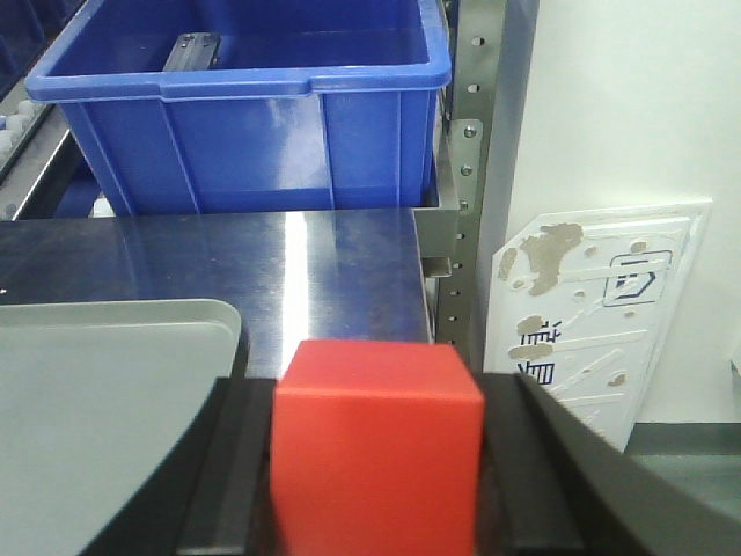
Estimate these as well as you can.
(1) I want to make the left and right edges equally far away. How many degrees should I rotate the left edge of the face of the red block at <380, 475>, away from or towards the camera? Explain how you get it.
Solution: Normal (right, down, forward): [0.03, 0.18, -0.98]
Result: Turn it away from the camera by 3 deg.
